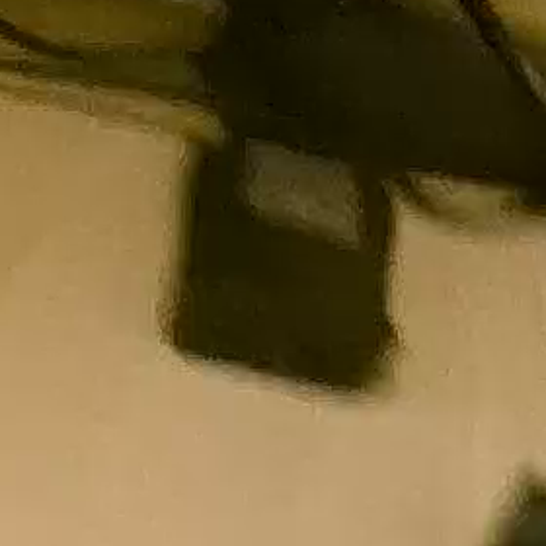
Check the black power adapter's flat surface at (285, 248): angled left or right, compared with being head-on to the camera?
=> right
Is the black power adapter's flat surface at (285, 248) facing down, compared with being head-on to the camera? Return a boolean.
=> false
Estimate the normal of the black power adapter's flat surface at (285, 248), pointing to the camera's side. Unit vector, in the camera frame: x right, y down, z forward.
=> [0.35, -0.80, -0.50]
